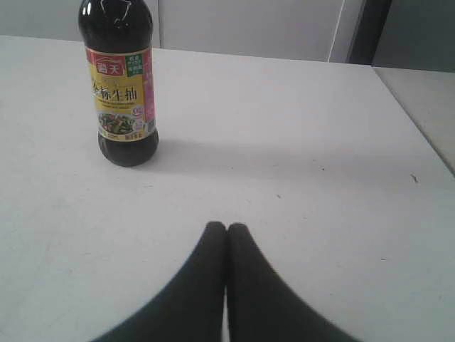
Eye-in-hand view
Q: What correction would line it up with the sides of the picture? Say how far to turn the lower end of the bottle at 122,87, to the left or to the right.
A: Turn it 7 degrees to the left.
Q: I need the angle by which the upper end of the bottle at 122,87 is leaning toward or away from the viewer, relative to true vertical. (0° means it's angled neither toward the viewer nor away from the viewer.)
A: 3 degrees toward the viewer.
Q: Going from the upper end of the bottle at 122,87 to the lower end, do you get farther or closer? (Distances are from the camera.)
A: Farther.
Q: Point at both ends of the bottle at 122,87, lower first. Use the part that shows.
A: 132,166 and 111,0
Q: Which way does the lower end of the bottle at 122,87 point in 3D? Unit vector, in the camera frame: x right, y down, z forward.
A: [-0.08, 0.75, 0.66]
